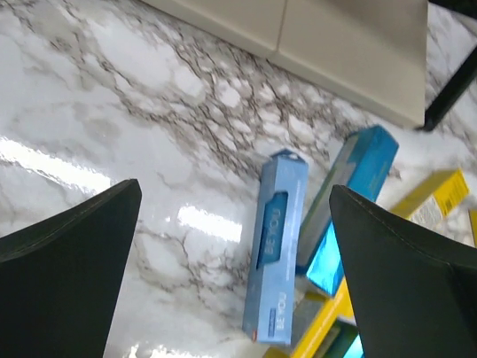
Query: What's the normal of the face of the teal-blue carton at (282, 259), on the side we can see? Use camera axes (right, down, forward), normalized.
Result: [0.32, -0.11, -0.94]
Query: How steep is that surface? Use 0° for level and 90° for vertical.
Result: 8°
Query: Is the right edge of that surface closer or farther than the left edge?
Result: farther
